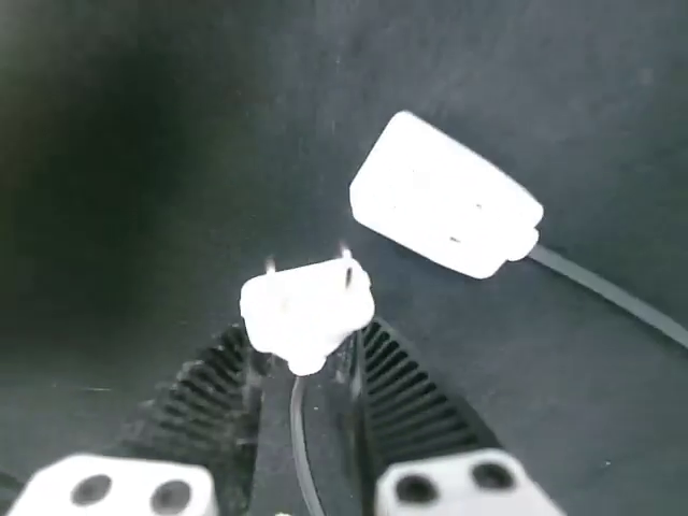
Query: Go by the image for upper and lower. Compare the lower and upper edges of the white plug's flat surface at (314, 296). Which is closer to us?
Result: Lower.
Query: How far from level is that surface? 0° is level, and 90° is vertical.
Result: 49°.
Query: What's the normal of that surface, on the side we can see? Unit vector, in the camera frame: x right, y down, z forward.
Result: x=0.04, y=-0.38, z=-0.92
